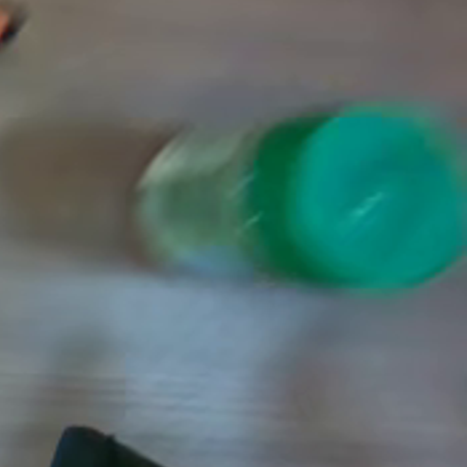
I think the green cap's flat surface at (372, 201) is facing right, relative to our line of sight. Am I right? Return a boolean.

True

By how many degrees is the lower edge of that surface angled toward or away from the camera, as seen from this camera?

5 deg toward.

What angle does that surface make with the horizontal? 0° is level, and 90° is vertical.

0 deg.

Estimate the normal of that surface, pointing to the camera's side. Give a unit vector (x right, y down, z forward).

(0.63, -0.03, -0.77)

